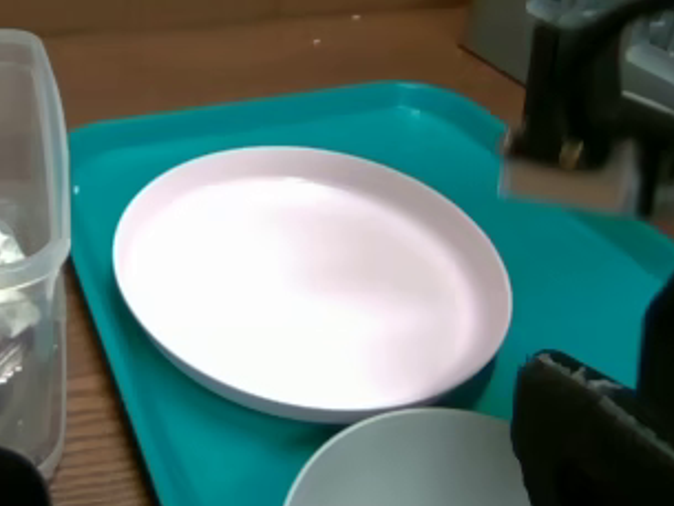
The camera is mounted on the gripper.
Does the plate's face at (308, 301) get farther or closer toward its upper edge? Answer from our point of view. Farther.
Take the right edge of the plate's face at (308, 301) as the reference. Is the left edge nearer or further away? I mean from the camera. Nearer.
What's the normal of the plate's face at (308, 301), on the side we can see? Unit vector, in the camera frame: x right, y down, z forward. x=0.16, y=-0.75, z=-0.64
